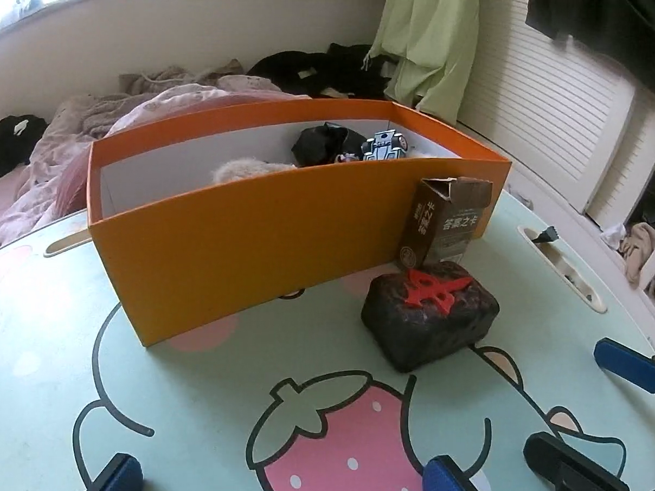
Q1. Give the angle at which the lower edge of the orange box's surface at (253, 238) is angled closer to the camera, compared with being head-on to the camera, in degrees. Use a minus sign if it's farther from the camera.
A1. -36

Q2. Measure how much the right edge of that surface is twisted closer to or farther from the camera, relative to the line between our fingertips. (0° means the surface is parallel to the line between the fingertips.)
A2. farther by 25°

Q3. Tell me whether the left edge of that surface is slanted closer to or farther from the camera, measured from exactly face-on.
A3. closer

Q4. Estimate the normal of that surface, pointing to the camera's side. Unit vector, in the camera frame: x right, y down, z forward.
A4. x=0.51, y=0.57, z=-0.64

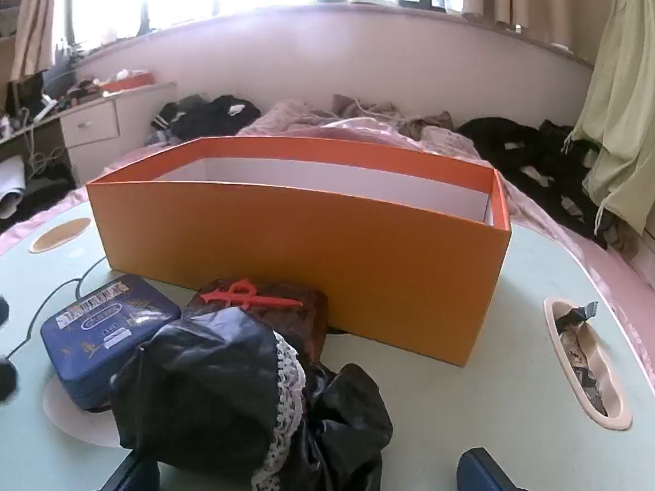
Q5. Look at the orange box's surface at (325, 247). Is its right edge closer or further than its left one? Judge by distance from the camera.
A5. closer

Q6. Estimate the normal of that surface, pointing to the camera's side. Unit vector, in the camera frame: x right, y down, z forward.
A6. x=-0.36, y=0.41, z=-0.84

